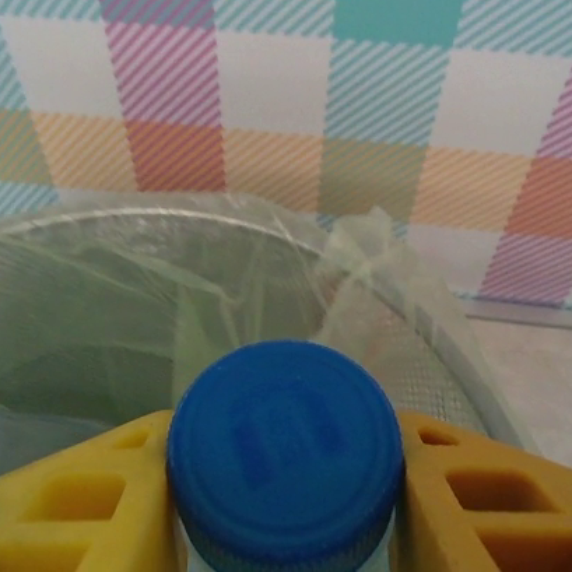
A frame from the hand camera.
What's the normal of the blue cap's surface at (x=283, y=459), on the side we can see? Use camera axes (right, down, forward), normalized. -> x=0.00, y=-0.61, z=-0.79
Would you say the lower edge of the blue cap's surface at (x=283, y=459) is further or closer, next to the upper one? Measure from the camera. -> Closer.
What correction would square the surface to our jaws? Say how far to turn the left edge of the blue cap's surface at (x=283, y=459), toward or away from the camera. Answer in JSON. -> {"turn": "none", "degrees": 0}
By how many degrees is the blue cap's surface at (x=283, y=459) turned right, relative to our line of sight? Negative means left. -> 0
